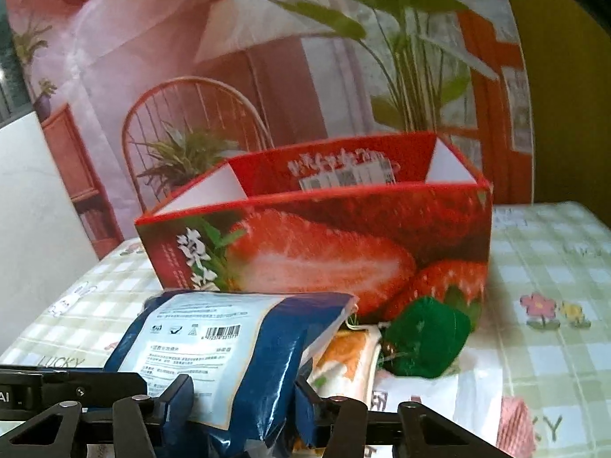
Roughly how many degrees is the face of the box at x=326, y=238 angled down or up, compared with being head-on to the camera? down by 27 degrees
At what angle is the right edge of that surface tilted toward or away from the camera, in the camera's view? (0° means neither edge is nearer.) toward by 11 degrees
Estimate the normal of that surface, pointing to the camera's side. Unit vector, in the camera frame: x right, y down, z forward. x=-0.22, y=0.42, z=-0.88
